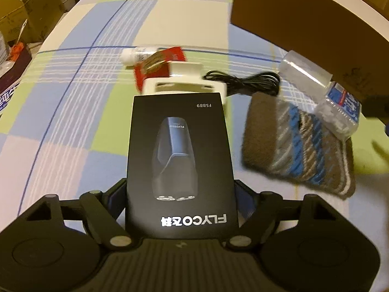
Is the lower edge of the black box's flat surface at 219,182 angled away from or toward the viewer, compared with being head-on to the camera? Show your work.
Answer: Normal (right, down, forward): (0.04, -0.45, -0.89)
Result: toward
